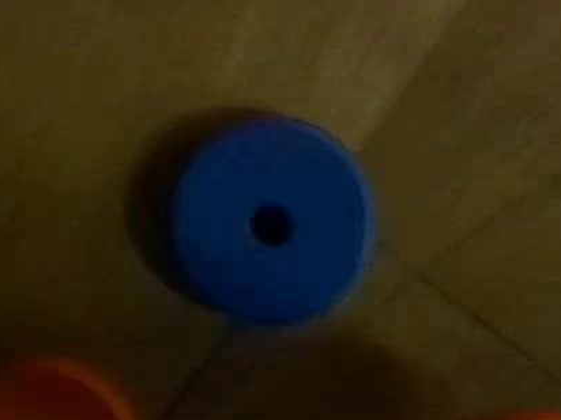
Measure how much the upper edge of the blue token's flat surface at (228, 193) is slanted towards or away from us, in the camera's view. towards us by 4 degrees
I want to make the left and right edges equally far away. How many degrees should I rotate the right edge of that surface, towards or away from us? turn it away from us by 5 degrees
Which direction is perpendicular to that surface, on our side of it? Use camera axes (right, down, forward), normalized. x=-0.04, y=0.08, z=-1.00
